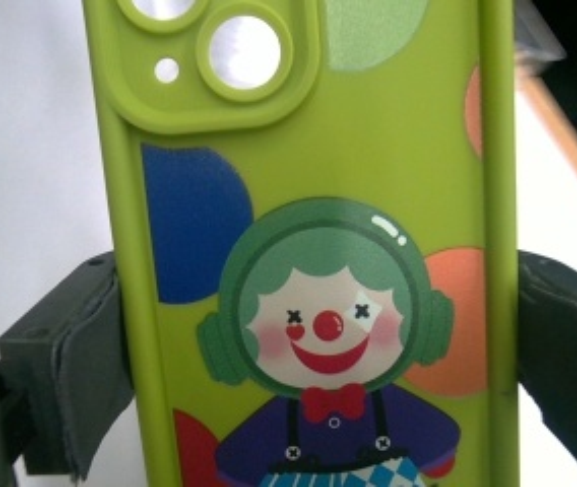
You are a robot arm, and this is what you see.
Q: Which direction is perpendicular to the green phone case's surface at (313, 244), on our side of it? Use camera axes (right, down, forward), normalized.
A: (0.04, 0.14, -0.99)
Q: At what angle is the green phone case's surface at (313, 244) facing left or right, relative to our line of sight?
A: Right by 6 degrees
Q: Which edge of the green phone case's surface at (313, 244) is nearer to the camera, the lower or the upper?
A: Upper
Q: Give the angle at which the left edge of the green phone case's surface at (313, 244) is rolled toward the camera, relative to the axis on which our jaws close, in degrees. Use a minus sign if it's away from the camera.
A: 0
